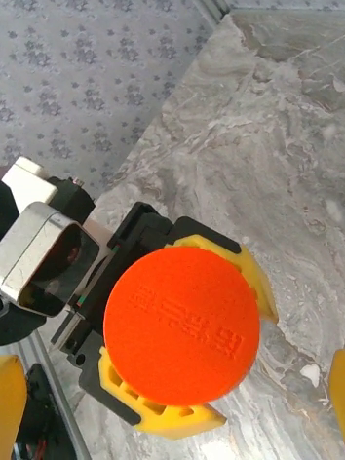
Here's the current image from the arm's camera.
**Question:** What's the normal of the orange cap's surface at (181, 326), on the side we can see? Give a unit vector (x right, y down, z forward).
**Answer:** x=-0.16, y=-0.24, z=-0.96

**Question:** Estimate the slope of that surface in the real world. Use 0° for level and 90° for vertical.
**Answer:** 33°

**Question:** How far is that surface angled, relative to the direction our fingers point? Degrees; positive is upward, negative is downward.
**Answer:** 40

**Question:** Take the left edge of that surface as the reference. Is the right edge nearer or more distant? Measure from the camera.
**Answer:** nearer

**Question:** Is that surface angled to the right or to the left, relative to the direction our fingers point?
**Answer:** left

